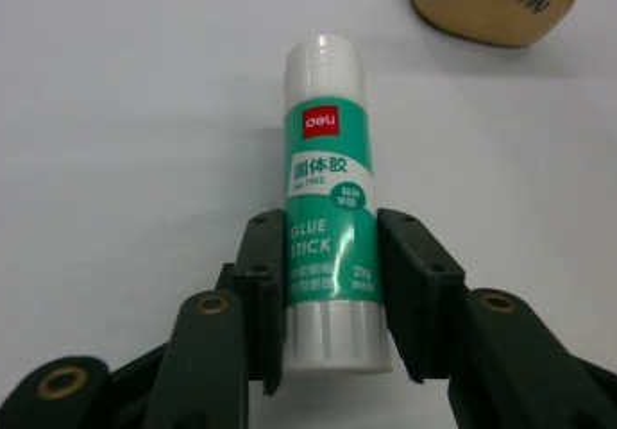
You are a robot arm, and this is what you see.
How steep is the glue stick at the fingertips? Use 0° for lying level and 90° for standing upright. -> 7°
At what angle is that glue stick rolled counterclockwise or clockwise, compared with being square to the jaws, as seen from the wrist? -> 2° counterclockwise
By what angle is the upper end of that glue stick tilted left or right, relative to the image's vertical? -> 4° left
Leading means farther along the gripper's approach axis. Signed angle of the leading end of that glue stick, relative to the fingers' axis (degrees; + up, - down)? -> 52
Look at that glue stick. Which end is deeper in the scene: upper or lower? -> The upper end
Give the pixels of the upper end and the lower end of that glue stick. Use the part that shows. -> (317, 35) and (340, 373)
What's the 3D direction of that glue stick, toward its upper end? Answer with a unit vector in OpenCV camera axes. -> [-0.04, -0.94, 0.35]
